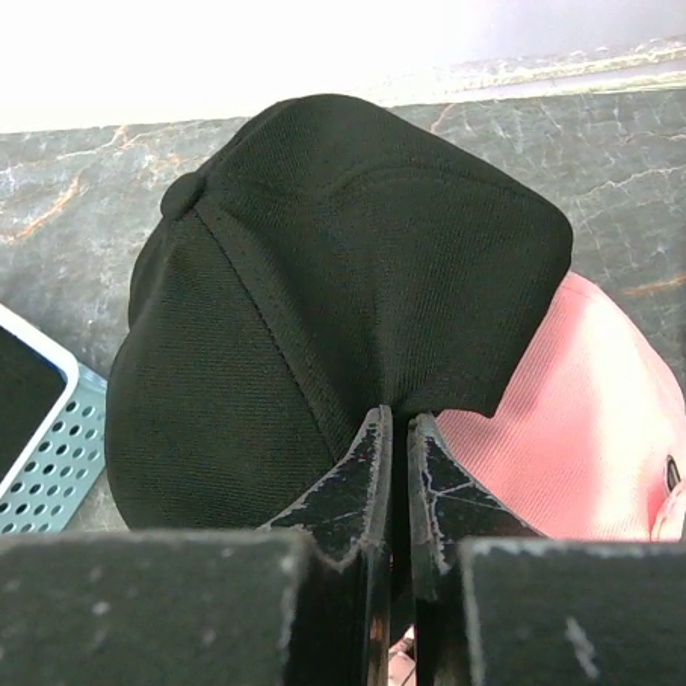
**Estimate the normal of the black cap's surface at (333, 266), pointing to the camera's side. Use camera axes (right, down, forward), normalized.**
[-0.19, -0.39, -0.90]

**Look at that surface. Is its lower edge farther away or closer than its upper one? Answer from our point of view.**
closer

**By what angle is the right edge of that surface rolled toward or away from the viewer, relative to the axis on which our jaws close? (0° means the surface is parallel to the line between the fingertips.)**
5 degrees toward

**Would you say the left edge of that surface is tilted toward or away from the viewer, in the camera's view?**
away

